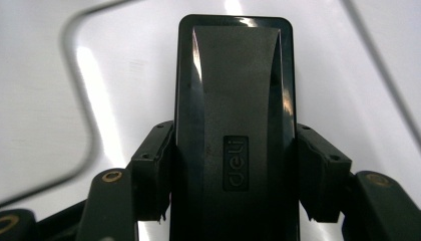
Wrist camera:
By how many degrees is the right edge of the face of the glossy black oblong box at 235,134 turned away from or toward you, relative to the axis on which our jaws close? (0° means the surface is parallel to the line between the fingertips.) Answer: 1° toward
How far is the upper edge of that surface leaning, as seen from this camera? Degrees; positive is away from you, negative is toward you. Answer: 4
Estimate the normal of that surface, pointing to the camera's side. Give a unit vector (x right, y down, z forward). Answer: [0.01, -0.14, -0.99]
